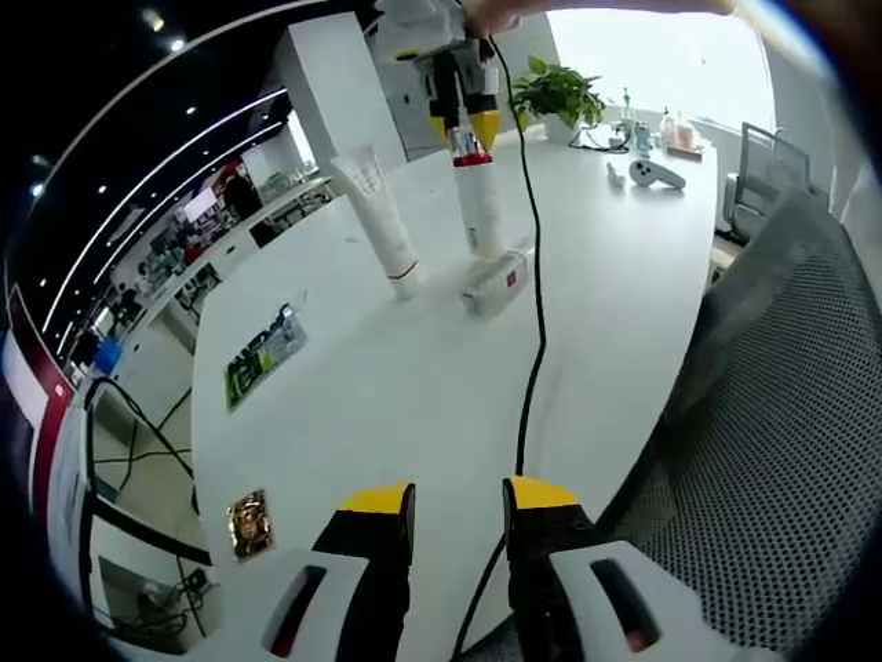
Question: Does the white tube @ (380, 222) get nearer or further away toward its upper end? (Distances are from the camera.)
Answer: Nearer.

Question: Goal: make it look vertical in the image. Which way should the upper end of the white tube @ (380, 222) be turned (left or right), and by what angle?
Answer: Turn it 24 degrees right.

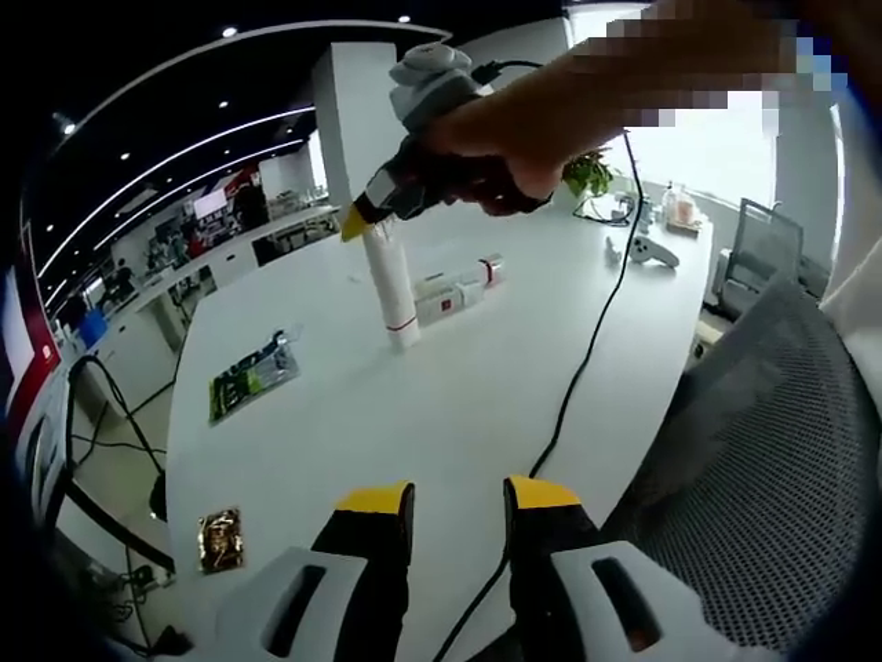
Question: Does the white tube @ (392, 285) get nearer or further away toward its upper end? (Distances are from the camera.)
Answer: Nearer.

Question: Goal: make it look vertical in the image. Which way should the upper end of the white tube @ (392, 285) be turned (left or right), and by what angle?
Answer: Turn it 16 degrees right.

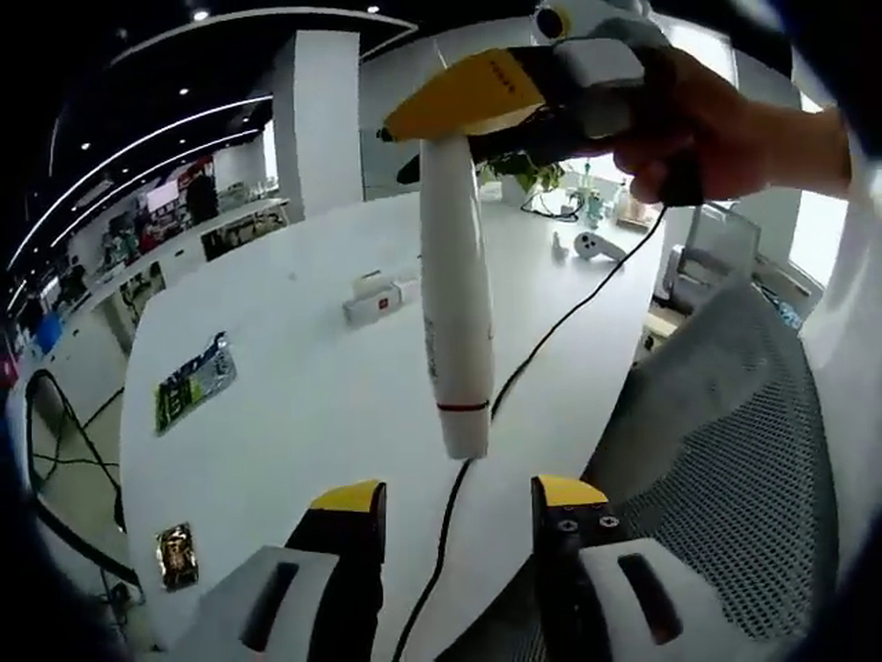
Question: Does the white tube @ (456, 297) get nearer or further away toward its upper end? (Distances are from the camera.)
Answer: Nearer.

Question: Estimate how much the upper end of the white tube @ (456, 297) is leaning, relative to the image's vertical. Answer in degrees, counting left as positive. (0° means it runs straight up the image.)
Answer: 4

